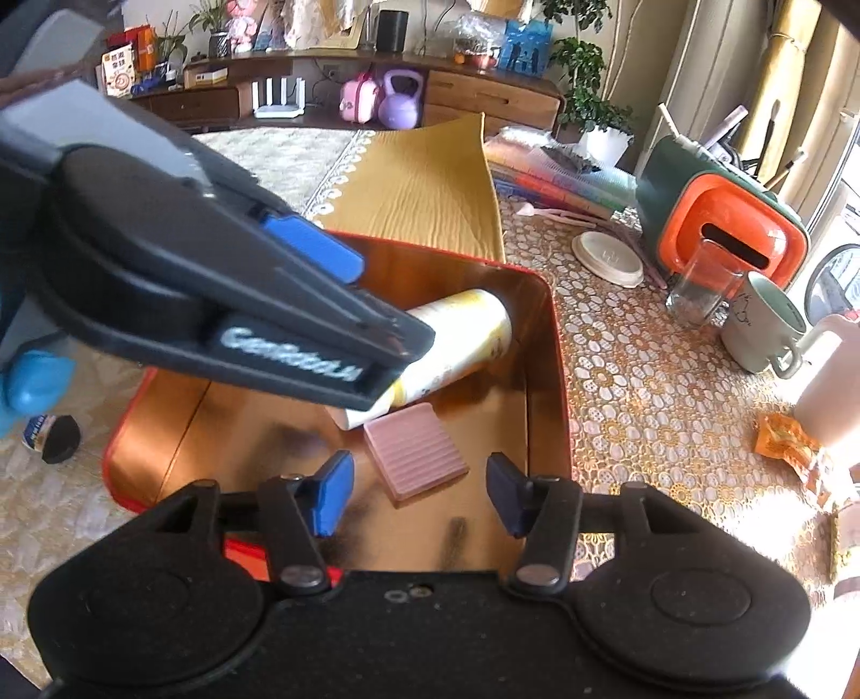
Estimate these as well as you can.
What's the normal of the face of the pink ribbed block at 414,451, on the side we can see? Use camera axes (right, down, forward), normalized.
[0.27, -0.62, -0.73]

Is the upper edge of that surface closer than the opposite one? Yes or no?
No

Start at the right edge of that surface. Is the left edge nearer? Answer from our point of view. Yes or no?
Yes

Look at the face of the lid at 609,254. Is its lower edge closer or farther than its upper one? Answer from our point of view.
Closer

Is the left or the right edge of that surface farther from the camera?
The right edge

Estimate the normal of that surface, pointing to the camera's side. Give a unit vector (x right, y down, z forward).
[0.12, -0.60, -0.79]

